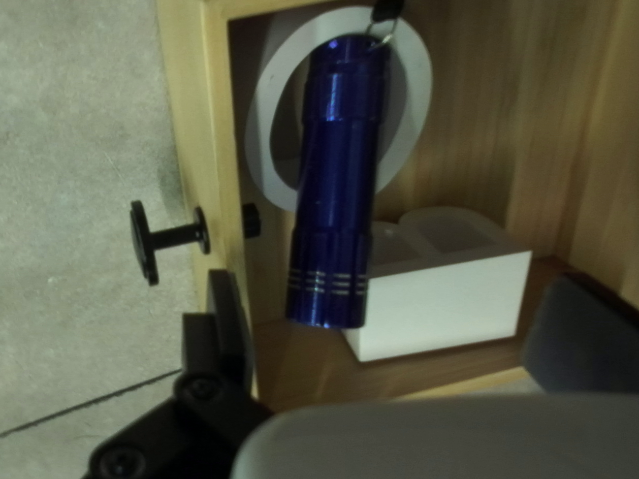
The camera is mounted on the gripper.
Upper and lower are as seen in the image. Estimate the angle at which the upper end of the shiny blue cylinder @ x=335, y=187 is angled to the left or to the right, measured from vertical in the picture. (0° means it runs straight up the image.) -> right by 6°
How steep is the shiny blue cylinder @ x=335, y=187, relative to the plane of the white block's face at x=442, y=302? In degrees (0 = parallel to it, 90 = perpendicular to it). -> 21°
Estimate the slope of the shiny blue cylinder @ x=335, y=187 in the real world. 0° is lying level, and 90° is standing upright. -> 21°
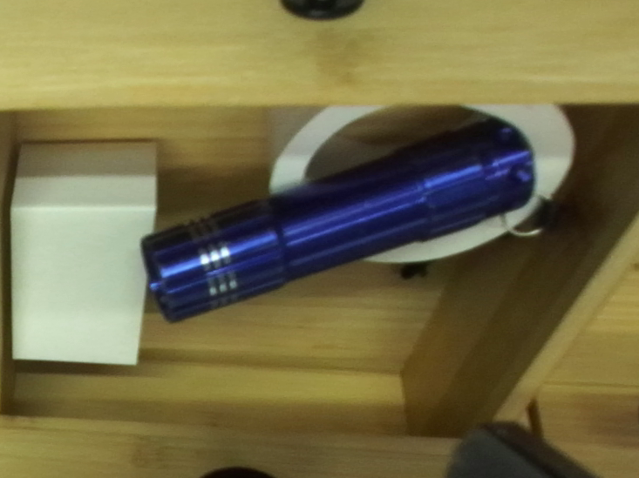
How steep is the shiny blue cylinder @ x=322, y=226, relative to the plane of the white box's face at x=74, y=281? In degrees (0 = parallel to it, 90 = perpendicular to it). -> 17°
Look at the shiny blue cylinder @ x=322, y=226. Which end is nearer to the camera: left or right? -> left
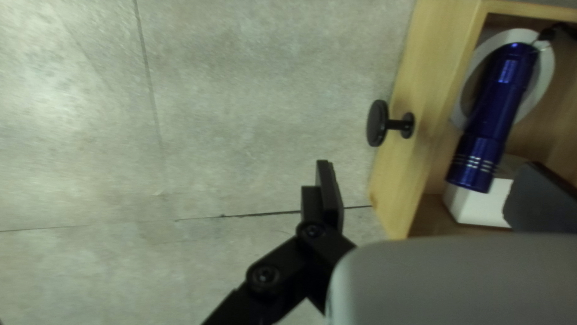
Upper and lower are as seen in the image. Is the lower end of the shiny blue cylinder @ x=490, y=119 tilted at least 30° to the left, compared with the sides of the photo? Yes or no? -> no
